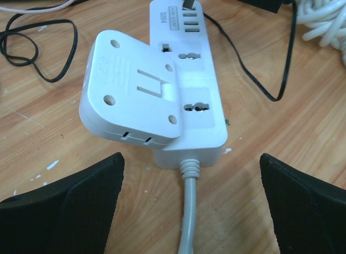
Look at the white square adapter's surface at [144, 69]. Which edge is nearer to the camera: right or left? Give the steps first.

Normal (right, down, forward): x=0.54, y=-0.46, z=-0.70
Result: Left

